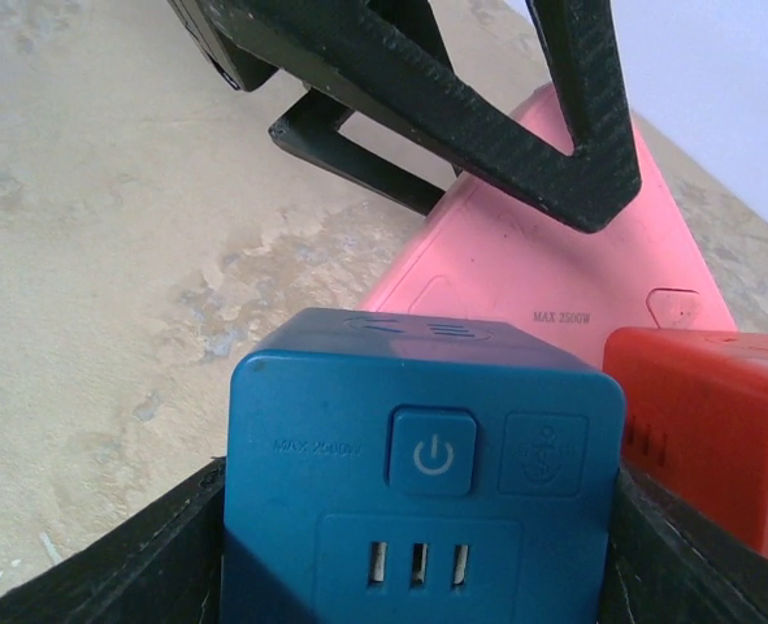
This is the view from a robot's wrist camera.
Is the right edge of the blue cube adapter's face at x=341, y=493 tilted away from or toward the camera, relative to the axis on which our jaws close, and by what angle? away by 5 degrees
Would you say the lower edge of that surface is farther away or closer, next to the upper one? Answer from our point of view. farther away
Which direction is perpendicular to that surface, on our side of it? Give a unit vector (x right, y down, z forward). [0.02, 0.08, -1.00]
